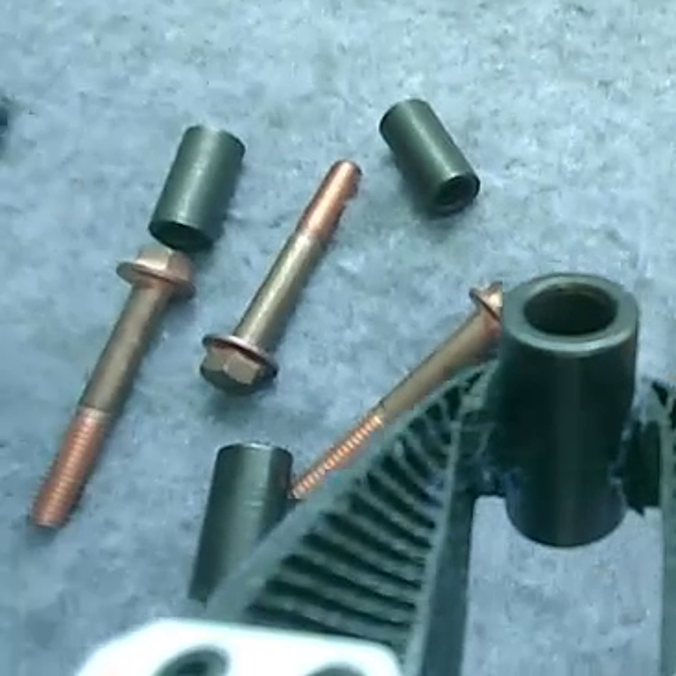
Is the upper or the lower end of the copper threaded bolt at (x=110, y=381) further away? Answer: Upper.
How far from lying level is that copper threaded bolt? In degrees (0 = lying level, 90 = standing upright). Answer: 4°.
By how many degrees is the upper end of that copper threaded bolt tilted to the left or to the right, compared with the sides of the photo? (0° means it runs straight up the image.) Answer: Right by 25°.
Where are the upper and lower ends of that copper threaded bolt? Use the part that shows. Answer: (x=173, y=250) and (x=44, y=527)
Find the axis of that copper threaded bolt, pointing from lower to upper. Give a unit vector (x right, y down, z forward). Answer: x=0.30, y=-0.92, z=0.25
